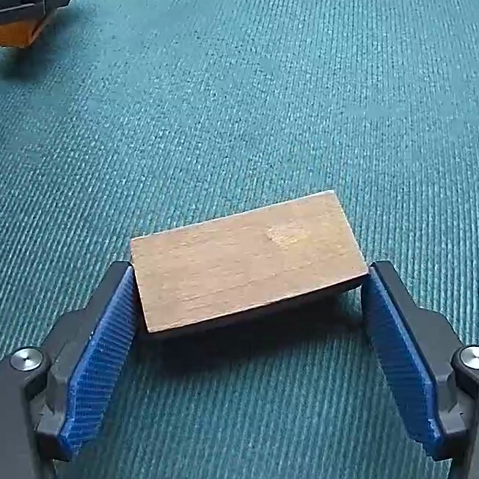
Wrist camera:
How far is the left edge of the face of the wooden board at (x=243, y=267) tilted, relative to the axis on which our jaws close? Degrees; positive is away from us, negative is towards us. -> 1
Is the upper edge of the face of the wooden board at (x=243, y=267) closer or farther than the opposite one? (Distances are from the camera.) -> farther
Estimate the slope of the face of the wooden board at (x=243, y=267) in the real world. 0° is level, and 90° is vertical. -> 2°
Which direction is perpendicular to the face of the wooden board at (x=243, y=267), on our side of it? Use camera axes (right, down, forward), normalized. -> (-0.05, -0.38, -0.92)
